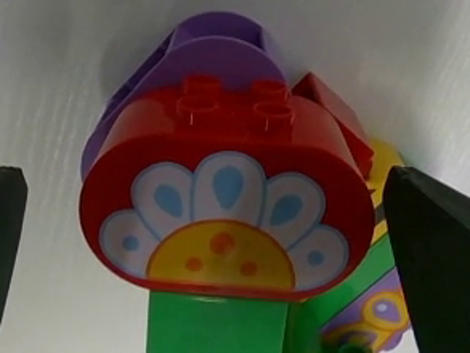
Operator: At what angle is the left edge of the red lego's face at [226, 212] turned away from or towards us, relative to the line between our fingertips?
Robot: 2° away
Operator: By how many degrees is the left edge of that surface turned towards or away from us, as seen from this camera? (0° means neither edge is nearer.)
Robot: 1° away
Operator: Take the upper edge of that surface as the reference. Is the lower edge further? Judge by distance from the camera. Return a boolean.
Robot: true
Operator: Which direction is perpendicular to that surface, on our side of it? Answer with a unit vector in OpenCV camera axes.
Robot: x=0.00, y=0.44, z=-0.90
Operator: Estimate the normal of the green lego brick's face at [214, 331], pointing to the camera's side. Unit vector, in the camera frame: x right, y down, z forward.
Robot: x=0.00, y=0.43, z=-0.90
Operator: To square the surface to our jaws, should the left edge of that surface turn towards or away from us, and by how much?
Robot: turn it 2° towards us
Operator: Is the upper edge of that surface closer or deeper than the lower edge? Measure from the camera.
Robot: closer
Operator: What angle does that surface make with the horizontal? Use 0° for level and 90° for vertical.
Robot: 2°
